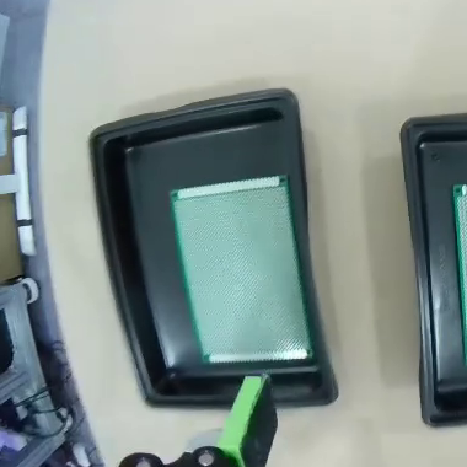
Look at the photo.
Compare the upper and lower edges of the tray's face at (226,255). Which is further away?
lower
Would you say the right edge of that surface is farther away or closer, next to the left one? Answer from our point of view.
closer
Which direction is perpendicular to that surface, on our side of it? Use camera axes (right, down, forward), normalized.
(-0.31, 0.18, -0.93)
